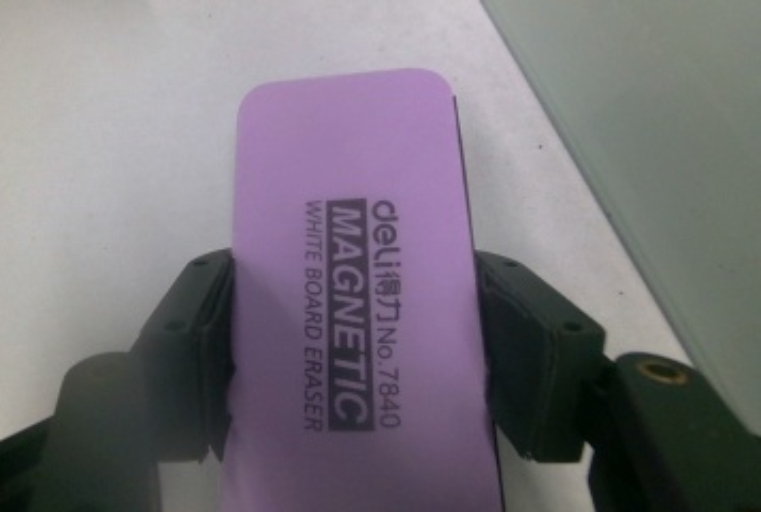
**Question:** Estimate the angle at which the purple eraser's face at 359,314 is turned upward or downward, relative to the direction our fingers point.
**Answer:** Up by 36°.

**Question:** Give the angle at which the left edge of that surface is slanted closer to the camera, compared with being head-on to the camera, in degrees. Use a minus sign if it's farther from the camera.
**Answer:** -3

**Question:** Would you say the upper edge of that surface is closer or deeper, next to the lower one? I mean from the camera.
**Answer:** Deeper.

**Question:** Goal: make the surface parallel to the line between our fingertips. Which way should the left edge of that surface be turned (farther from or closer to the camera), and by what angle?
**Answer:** Turn it closer to the camera by 9°.

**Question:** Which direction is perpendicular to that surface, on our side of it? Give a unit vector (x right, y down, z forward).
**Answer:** (-0.01, -0.31, -0.95)

